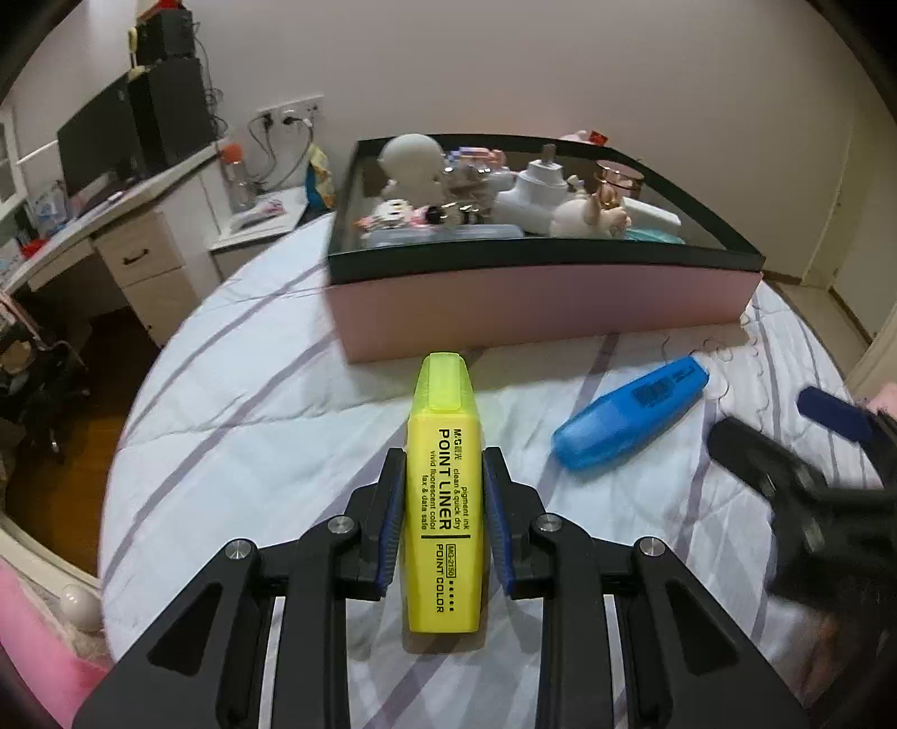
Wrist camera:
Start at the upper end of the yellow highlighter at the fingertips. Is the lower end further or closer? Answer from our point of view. Closer
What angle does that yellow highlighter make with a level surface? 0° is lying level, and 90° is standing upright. 7 degrees
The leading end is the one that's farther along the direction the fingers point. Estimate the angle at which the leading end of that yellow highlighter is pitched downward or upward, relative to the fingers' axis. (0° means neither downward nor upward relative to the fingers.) Upward by 41 degrees
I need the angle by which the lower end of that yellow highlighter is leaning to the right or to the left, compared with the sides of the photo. To the left by 1 degree
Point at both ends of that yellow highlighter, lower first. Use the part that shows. <441, 632> and <445, 352>
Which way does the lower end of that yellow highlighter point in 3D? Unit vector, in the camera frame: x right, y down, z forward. (0.00, 0.82, -0.57)
